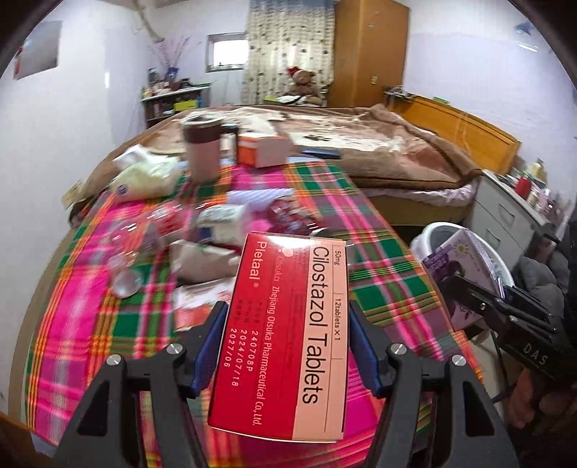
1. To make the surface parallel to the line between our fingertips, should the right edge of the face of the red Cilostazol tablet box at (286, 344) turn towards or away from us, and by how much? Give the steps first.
Normal (right, down, forward): [0.01, -0.66, -0.75]
Line between the fingertips: [1.00, 0.01, 0.03]
Result: Turn it 1° away from us.
